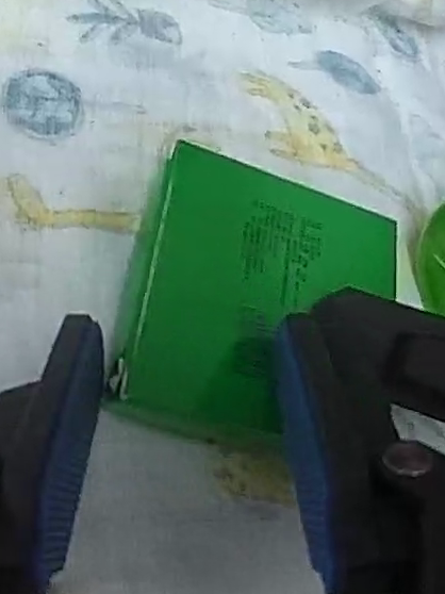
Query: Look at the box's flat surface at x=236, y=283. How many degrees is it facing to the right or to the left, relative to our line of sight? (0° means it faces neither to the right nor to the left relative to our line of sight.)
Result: Right by 26°.
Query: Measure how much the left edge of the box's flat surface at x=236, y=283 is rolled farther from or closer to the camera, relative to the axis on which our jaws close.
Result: Closer by 21°.
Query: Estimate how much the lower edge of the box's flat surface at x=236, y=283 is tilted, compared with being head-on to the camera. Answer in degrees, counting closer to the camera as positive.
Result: 19
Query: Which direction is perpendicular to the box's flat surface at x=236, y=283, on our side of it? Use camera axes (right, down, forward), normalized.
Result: [0.40, -0.27, -0.87]
